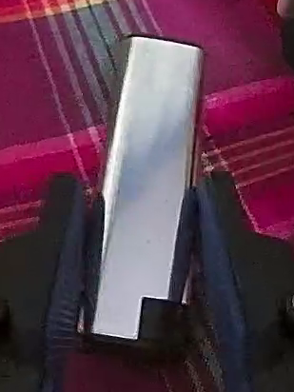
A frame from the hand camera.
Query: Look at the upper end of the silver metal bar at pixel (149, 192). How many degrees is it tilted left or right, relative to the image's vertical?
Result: 5 degrees right
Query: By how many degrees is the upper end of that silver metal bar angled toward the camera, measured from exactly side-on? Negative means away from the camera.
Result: -23
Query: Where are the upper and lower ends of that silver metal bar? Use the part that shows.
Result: (161, 38) and (136, 345)
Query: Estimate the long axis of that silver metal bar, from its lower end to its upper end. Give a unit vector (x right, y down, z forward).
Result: x=0.08, y=-0.93, z=0.36
